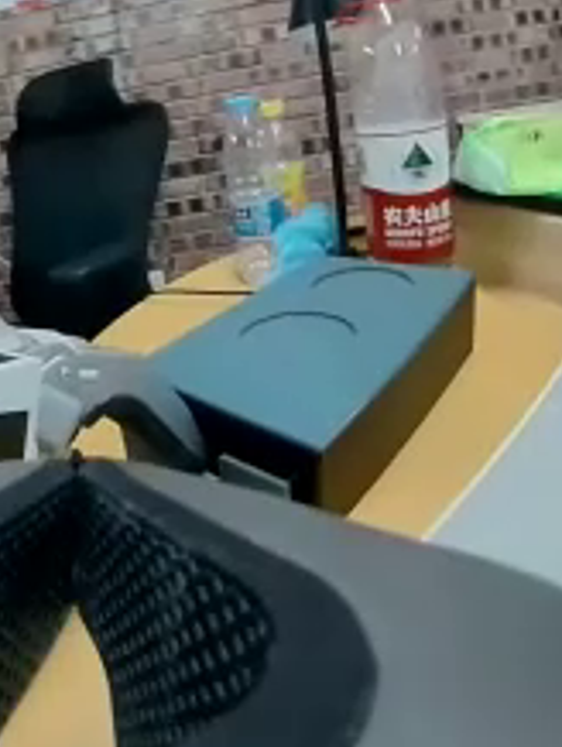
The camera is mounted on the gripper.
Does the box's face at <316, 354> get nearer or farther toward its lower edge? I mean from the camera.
Nearer
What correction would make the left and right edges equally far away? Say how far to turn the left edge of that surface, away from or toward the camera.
Turn it 3 degrees toward the camera
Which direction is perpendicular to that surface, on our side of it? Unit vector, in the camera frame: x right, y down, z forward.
x=-0.05, y=-0.84, z=-0.53
